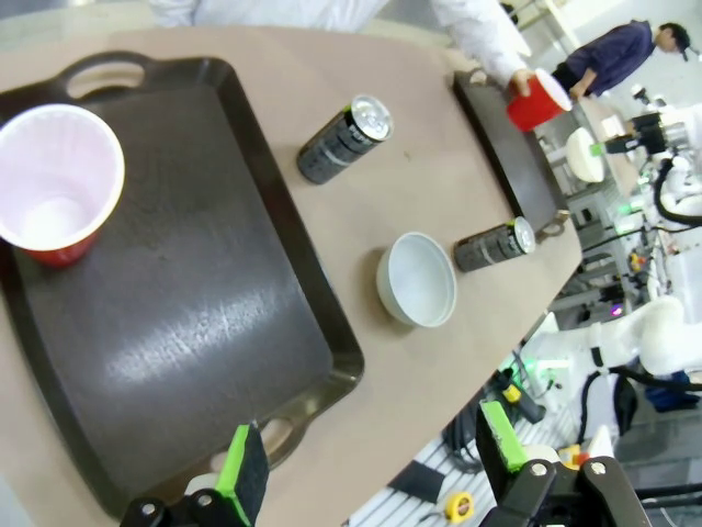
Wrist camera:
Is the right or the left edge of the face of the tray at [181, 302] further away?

the right edge

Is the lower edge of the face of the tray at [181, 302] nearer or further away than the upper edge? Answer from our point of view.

nearer

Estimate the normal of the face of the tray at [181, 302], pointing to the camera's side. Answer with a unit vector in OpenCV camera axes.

x=0.60, y=-0.26, z=-0.75

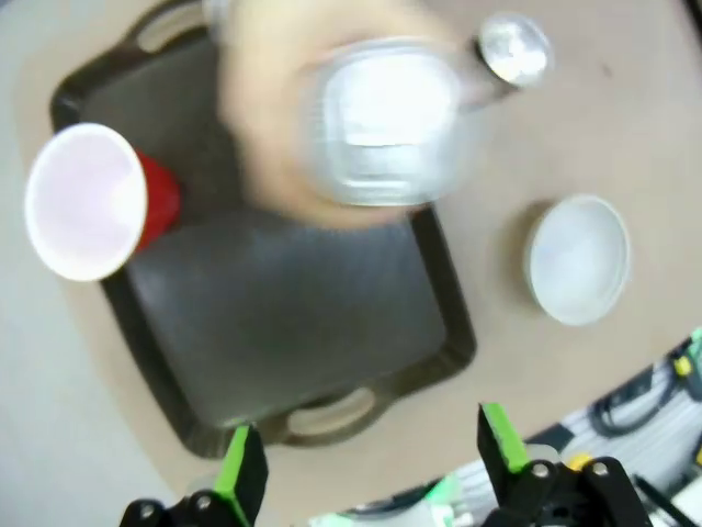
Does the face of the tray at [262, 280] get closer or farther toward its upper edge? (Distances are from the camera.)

closer

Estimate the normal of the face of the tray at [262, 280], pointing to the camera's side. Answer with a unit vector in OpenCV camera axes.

x=0.08, y=0.15, z=-0.99

